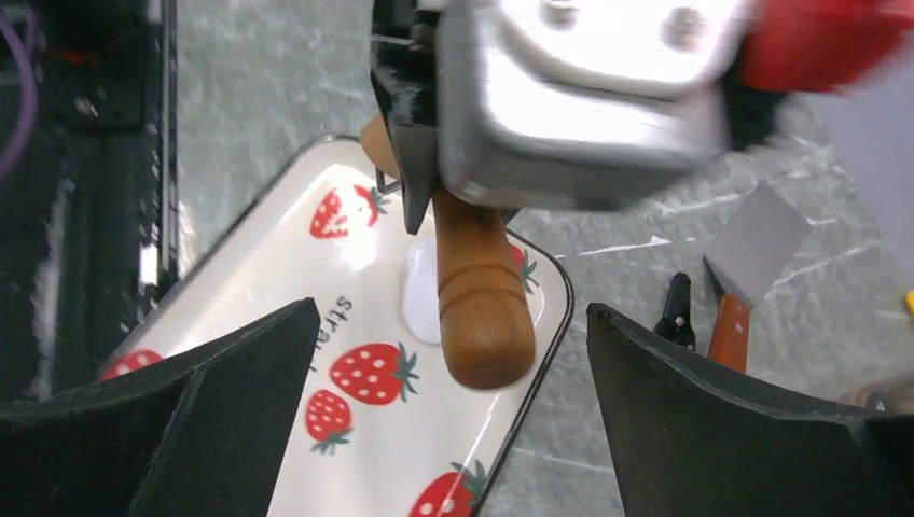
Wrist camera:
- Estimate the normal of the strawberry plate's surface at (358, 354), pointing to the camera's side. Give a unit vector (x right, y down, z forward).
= [0.19, -0.34, -0.92]
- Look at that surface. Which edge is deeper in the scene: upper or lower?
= upper
